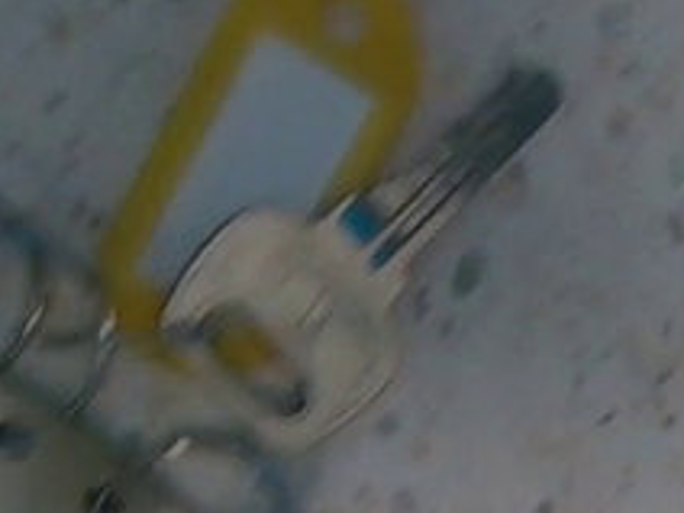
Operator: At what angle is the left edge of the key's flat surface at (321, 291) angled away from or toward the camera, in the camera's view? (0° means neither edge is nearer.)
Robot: 8° toward.
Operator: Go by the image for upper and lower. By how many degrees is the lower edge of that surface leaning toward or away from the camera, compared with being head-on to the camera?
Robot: 3° toward.
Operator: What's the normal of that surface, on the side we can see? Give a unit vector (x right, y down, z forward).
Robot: x=0.16, y=-0.07, z=-0.98
